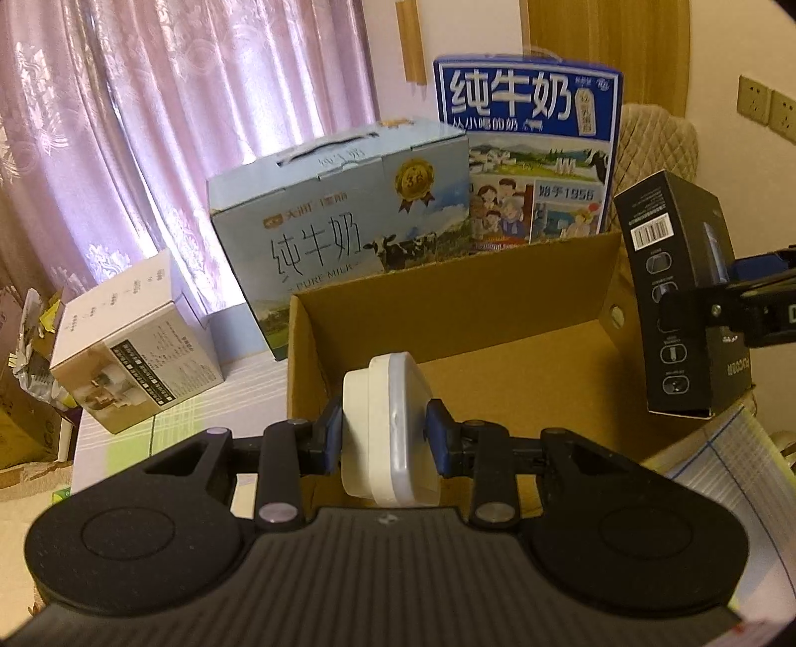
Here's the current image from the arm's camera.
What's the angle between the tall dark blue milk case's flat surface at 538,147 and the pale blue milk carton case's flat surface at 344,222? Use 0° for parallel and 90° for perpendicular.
39 degrees
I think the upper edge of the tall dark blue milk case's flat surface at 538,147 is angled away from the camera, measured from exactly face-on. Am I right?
no
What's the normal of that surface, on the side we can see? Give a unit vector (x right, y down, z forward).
x=-0.21, y=0.70, z=-0.68
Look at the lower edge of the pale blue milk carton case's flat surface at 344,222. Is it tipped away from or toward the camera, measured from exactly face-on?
away from the camera
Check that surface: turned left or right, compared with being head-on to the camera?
right
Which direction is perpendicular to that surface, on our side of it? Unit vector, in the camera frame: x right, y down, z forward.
x=0.46, y=0.60, z=-0.66
